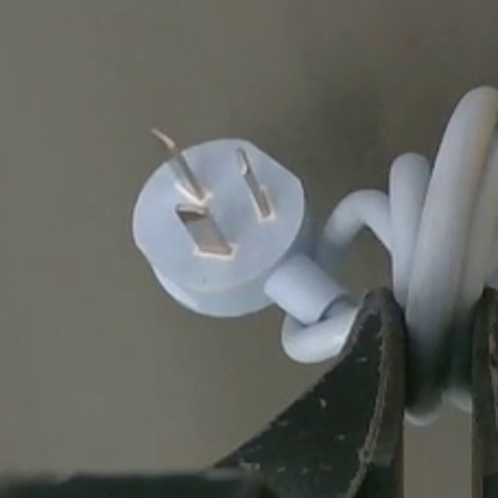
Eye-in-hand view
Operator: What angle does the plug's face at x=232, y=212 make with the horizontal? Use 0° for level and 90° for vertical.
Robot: 14°
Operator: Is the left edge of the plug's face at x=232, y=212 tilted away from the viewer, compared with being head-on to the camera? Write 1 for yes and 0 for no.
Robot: 1
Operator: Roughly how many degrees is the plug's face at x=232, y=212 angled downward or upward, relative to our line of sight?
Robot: 12° upward
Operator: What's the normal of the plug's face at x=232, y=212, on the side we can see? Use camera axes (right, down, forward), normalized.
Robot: [-0.37, -0.16, -0.91]
